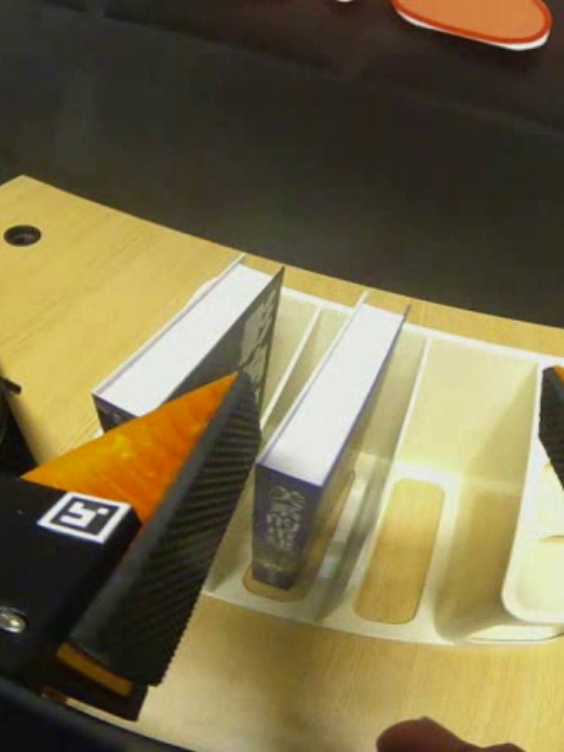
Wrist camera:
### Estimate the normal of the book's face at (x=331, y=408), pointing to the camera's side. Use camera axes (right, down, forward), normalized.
x=0.12, y=-0.68, z=-0.73

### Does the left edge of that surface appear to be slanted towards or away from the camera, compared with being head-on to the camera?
towards

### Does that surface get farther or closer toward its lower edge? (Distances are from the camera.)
closer

